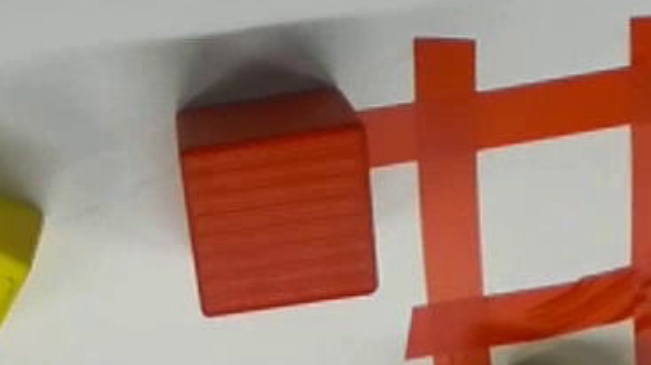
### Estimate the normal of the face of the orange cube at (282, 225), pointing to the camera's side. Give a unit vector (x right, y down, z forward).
[0.14, 0.29, -0.95]

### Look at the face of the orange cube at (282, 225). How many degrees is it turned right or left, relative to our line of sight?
6 deg right

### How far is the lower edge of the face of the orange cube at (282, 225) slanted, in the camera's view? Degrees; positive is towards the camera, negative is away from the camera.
-19

